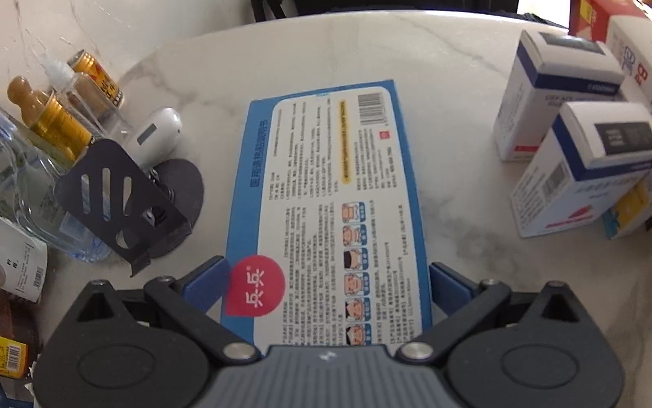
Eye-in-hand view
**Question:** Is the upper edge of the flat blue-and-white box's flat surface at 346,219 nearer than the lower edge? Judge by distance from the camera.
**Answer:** No.

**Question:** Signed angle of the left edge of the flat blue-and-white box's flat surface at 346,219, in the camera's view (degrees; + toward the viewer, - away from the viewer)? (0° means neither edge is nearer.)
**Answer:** -8

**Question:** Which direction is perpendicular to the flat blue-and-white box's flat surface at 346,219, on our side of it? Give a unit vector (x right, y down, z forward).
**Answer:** x=-0.18, y=-0.43, z=-0.89

